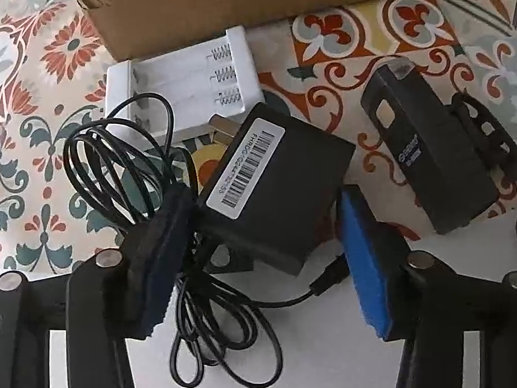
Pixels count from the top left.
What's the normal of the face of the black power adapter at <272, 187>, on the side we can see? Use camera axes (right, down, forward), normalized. x=0.02, y=-0.21, z=-0.98
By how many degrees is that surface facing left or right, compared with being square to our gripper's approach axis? 1° right
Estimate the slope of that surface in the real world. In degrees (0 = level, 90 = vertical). 9°
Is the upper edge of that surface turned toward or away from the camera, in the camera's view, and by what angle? 13° away
